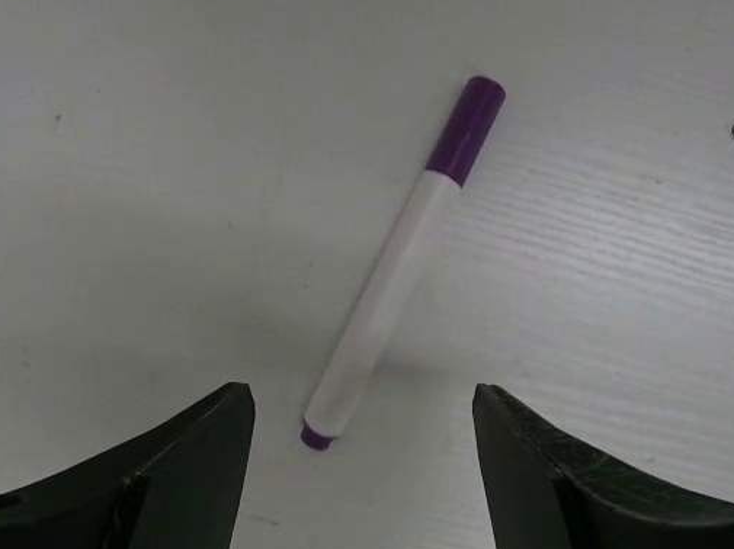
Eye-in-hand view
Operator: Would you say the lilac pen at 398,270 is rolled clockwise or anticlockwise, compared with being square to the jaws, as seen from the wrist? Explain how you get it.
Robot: Ends: upper 488,79; lower 314,447
Axis, lower to upper (right, down, forward): (0.42, -0.90, -0.09)
Fingers: (0.02, -0.71, 0.71)
Result: clockwise
